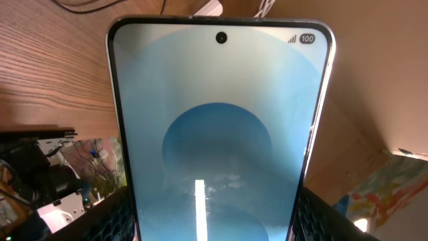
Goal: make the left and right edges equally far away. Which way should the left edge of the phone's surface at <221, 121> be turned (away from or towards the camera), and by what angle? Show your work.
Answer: Normal (right, down, forward): x=0.00, y=0.35, z=-0.94
Result: Turn it 2° away from the camera.
